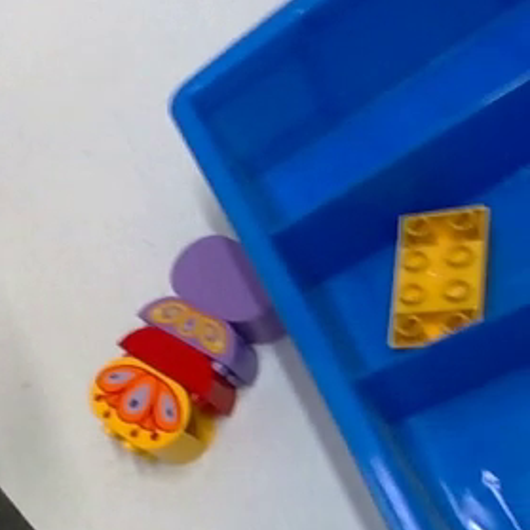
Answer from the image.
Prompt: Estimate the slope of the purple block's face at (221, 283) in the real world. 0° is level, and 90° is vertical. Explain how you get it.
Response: Normal (right, down, forward): x=-0.35, y=-0.44, z=-0.83
Up: x=-0.36, y=-0.44, z=-0.82
Result: 1 degree

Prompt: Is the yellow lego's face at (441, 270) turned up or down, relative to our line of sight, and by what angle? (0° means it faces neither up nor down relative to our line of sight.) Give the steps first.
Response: Normal (right, down, forward): x=-0.32, y=-0.49, z=-0.81
Result: up by 29 degrees

